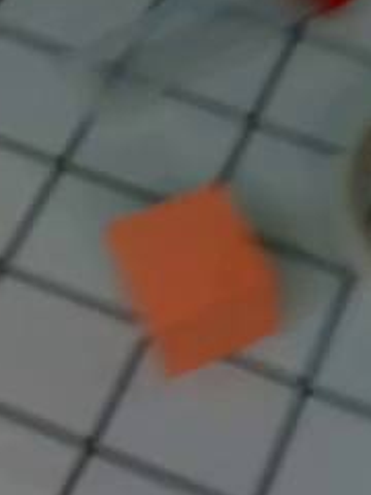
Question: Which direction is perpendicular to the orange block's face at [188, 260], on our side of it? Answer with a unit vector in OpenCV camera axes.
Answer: x=-0.13, y=-0.46, z=-0.88

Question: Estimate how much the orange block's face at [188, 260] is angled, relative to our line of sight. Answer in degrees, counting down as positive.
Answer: -27

